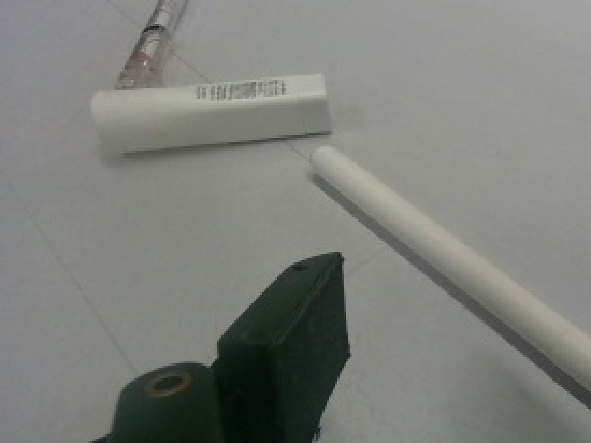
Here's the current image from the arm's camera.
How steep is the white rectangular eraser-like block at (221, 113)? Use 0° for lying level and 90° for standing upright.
1 degree.
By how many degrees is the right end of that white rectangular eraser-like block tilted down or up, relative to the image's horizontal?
Up by 7 degrees.
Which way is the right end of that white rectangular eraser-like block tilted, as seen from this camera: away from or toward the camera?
Toward the camera.
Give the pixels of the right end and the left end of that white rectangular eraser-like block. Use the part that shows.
(327, 101) and (96, 128)
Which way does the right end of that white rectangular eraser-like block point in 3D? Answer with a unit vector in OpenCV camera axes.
(0.98, -0.18, -0.11)
